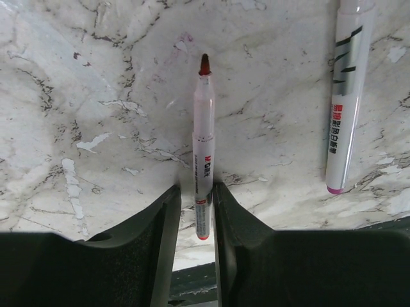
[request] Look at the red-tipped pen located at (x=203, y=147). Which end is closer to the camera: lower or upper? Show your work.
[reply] Ends: upper (x=205, y=54); lower (x=202, y=239)
Axis, lower to upper (right, down, forward): (0.01, -0.73, -0.69)
Result: upper
